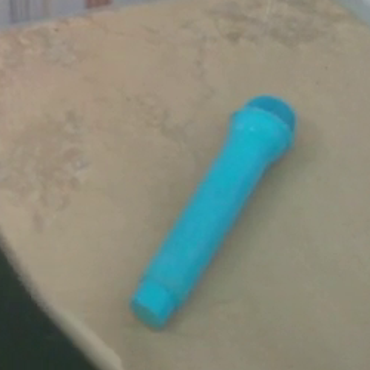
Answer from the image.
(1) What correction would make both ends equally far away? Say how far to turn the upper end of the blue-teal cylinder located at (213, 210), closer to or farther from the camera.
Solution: Turn it 34° closer to the camera.
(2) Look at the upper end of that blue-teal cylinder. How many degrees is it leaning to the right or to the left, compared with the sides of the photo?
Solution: 33° right.
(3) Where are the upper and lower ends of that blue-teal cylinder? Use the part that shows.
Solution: (284, 100) and (141, 320)
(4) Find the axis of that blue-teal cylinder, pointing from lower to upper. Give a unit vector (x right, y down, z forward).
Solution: x=0.47, y=-0.69, z=0.55
